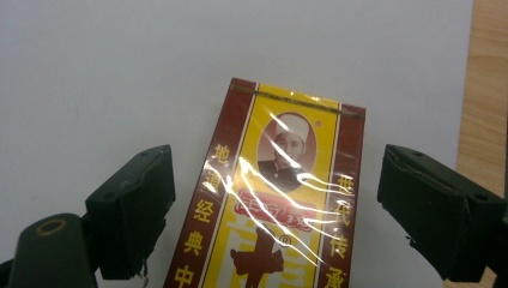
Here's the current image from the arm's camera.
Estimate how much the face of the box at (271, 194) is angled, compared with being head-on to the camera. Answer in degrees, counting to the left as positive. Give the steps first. Normal (right, down, forward): (0.05, -0.37, -0.93)
Result: -7
